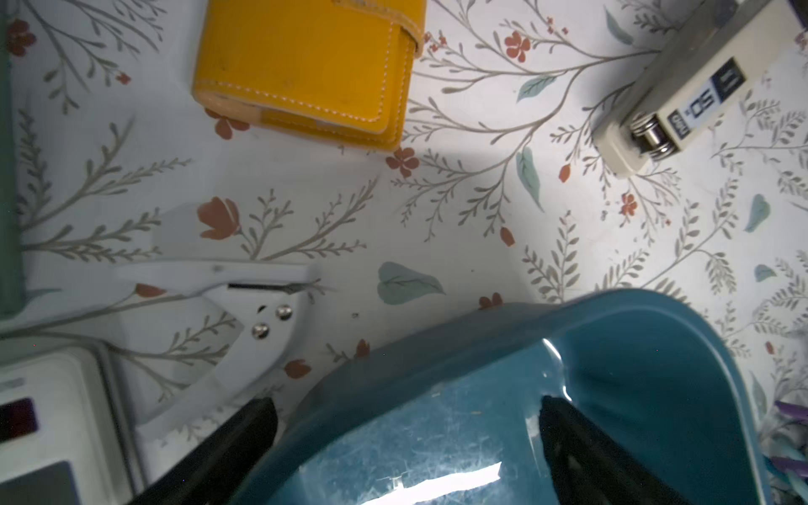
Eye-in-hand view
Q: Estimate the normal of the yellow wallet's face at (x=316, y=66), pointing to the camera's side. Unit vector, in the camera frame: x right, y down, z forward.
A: x=0.22, y=0.01, z=-0.98
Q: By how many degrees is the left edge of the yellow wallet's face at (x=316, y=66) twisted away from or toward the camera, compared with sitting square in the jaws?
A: 13 deg toward
